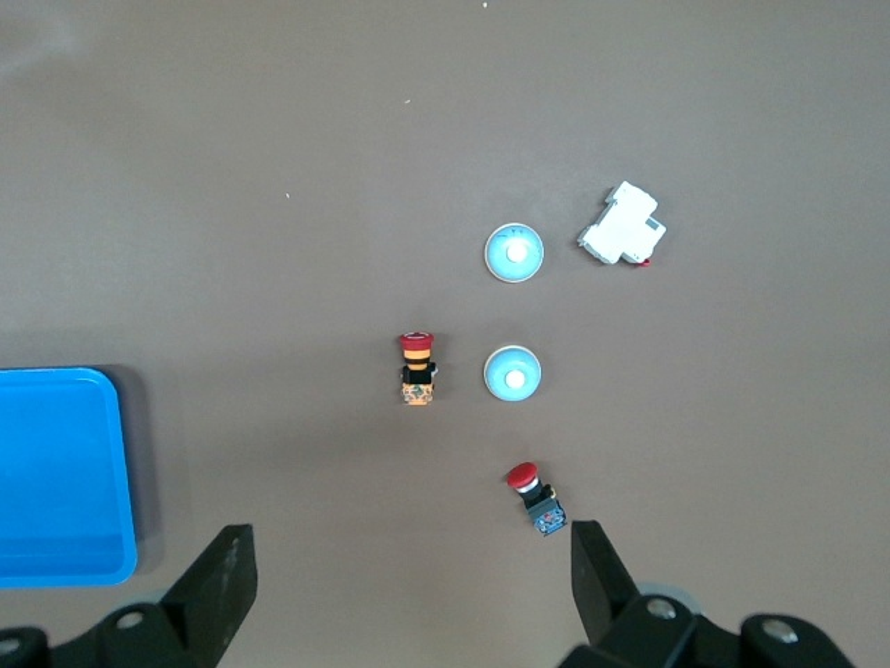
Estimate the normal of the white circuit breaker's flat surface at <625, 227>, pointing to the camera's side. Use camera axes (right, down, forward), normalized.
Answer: x=-0.07, y=0.13, z=-0.99
